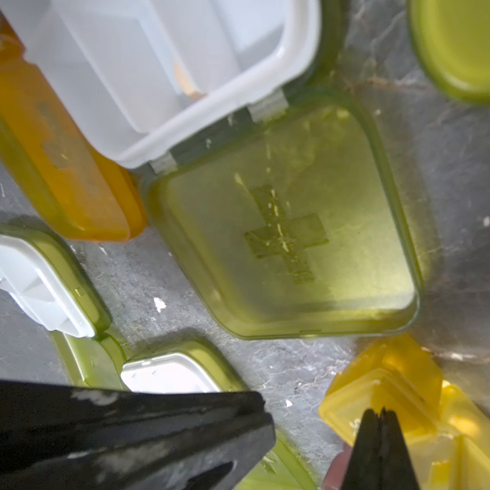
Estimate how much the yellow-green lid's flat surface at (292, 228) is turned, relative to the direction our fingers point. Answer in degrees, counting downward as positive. 6
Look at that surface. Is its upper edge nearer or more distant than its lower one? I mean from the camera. Nearer.
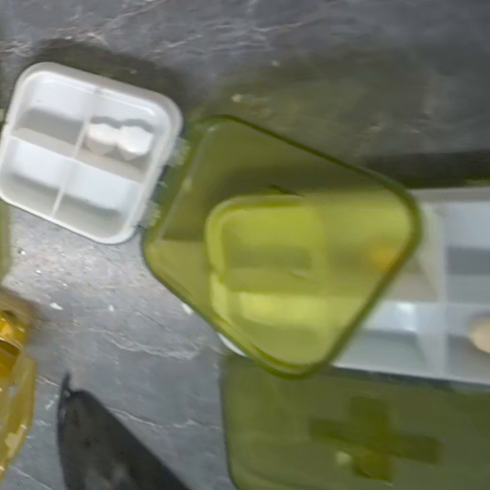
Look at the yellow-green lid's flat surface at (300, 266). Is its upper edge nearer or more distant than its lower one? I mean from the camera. Nearer.
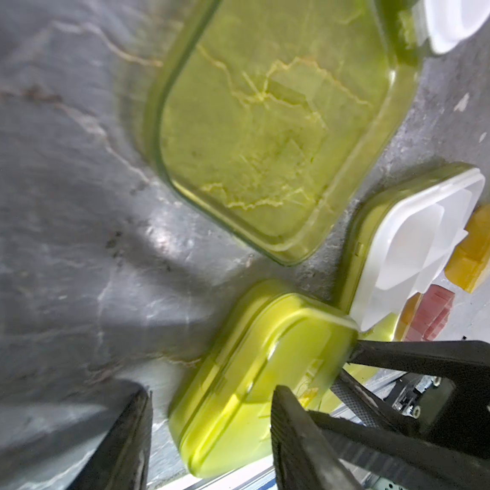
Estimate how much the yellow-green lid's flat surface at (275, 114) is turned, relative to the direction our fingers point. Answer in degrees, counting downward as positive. 5
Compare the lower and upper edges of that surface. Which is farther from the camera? Lower.
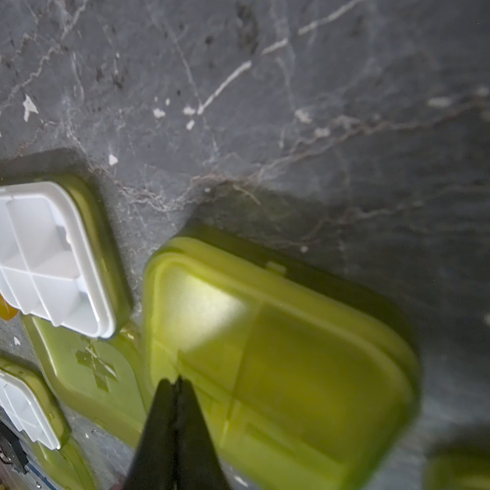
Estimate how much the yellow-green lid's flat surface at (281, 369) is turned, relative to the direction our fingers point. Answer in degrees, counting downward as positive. -7
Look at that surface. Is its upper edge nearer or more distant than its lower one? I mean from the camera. Nearer.
